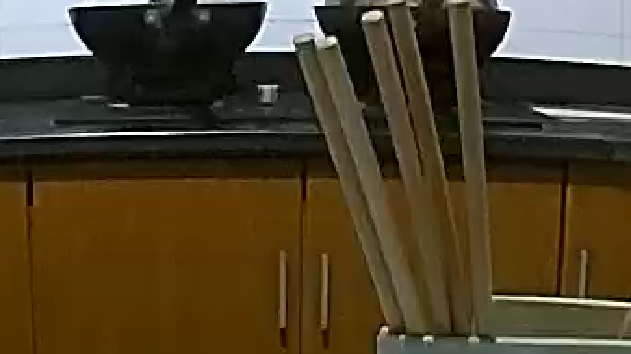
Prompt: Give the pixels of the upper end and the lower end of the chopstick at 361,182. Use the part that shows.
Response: 313,33 and 405,332

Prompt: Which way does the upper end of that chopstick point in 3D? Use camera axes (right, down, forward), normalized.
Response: [-0.27, -0.84, -0.47]

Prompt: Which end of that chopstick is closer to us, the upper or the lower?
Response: upper

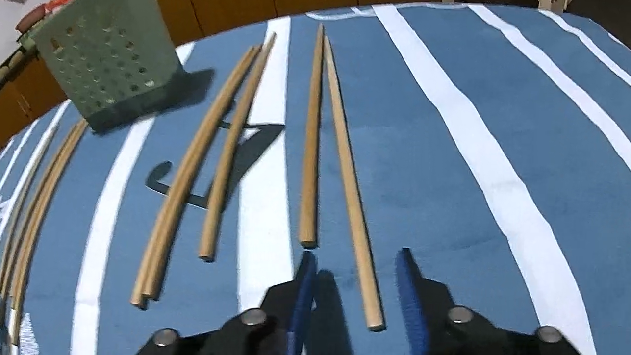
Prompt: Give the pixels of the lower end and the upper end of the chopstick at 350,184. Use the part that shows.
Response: 376,331 and 326,36

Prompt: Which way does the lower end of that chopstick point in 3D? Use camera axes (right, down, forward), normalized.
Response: [0.06, 0.75, -0.66]

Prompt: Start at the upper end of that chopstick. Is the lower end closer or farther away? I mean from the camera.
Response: closer

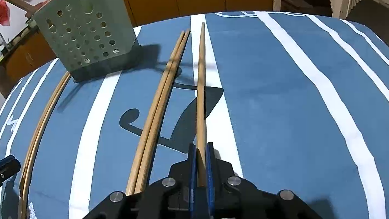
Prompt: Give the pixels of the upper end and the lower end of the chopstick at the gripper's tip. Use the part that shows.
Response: 202,21 and 200,186

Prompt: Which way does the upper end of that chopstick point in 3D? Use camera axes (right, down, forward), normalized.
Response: [0.03, -0.77, 0.64]

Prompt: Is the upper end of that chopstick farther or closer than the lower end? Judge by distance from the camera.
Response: farther

